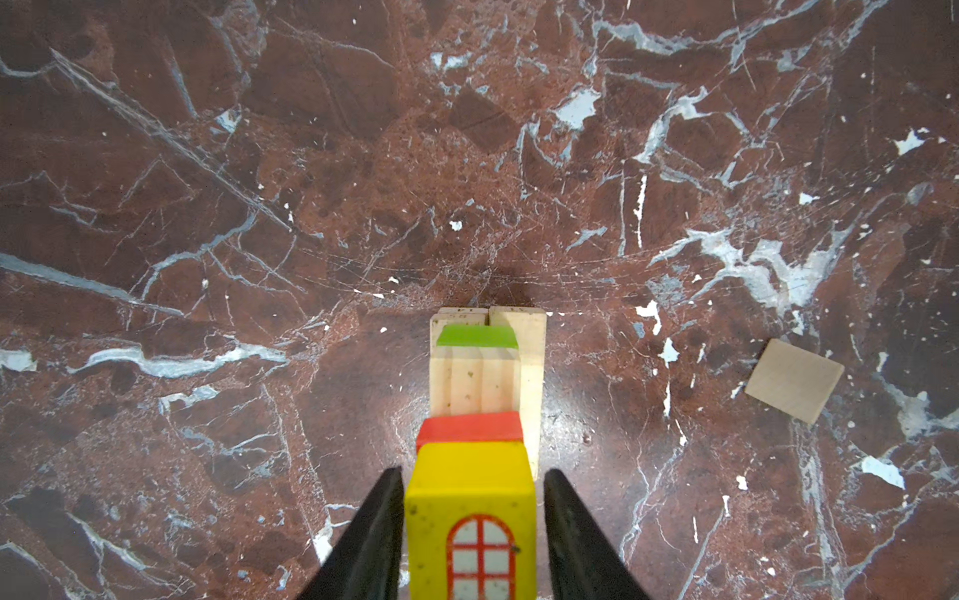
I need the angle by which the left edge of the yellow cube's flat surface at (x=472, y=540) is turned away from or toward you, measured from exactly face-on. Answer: 1° away.
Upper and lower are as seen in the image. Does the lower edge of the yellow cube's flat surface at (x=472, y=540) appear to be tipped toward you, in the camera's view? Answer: No.
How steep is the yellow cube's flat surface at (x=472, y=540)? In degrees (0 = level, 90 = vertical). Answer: 3°.
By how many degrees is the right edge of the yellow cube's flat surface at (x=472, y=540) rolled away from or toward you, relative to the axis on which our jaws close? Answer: 1° toward.
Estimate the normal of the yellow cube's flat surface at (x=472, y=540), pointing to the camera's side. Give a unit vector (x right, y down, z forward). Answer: [0.00, 0.10, -0.99]
